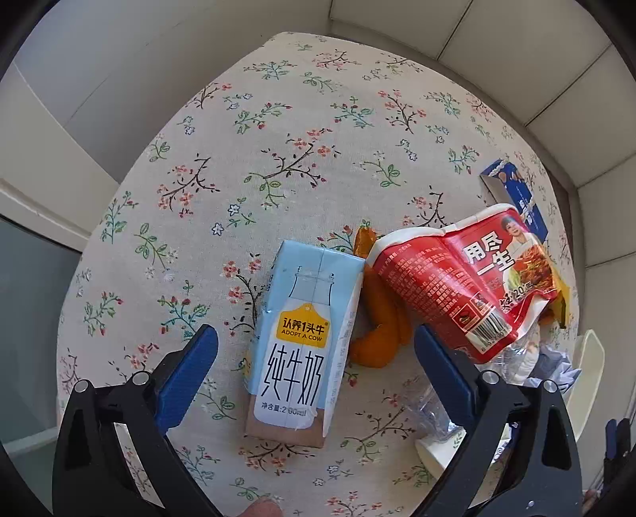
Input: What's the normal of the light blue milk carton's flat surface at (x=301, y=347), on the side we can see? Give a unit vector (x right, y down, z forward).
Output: [0.09, -0.23, -0.97]
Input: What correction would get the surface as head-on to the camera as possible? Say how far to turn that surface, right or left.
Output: turn it left by 1°
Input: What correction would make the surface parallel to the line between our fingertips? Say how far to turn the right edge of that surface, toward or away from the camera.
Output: turn it toward the camera by 4°
